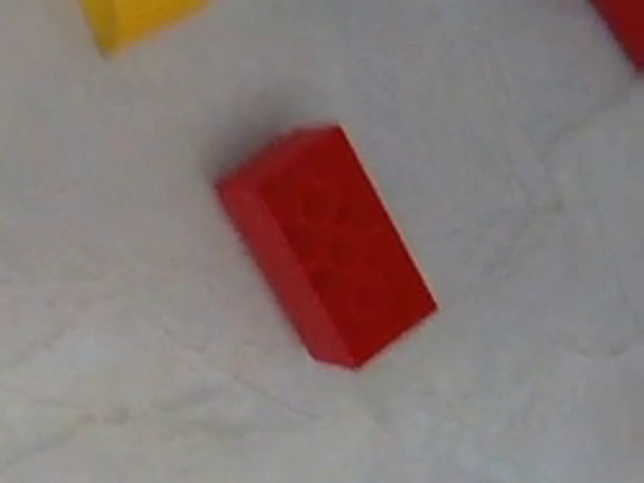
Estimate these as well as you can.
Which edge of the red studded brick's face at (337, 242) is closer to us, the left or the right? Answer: left
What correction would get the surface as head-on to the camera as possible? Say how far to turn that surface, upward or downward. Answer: turn it up by 5°
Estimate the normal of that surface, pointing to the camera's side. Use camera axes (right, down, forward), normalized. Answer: (0.55, 0.07, -0.83)
